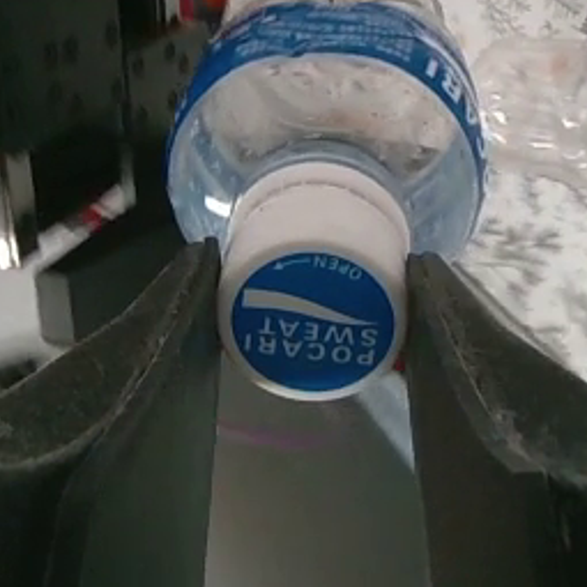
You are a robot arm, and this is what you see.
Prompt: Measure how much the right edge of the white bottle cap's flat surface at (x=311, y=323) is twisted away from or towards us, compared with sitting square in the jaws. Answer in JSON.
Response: {"direction": "away", "degrees": 2}

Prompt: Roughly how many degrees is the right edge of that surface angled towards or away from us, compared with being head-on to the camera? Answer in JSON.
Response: {"direction": "away", "degrees": 1}

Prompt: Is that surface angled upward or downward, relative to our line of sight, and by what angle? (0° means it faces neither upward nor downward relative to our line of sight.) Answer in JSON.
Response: {"direction": "down", "degrees": 28}

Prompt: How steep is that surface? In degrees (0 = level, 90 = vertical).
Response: 59°

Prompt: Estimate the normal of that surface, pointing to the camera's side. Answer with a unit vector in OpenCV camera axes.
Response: (-0.01, 0.45, -0.89)

